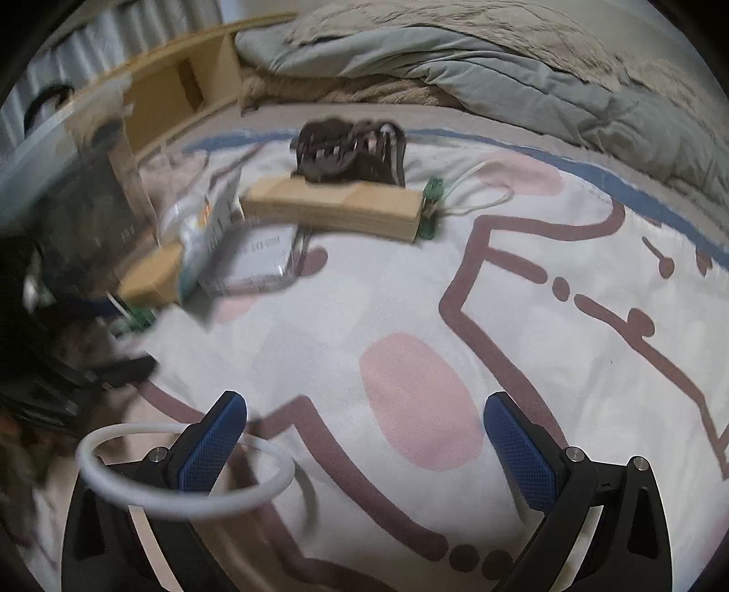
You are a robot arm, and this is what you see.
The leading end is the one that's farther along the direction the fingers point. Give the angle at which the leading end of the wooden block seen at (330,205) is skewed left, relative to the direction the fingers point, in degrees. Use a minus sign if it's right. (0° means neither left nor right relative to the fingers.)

72

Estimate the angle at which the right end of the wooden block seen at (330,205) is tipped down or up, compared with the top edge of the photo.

6 deg down

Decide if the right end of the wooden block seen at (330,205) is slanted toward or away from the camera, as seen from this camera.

toward

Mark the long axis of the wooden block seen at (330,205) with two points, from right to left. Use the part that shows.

(420,218) and (241,198)

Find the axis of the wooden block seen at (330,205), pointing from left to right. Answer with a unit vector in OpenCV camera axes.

(0.94, 0.23, -0.27)

